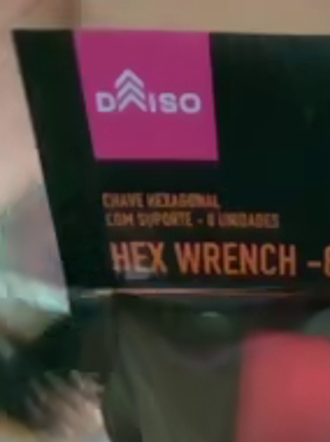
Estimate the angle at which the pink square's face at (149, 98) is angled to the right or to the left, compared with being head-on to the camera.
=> Left by 14 degrees
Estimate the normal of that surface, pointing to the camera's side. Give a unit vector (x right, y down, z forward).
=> x=-0.23, y=0.15, z=-0.96
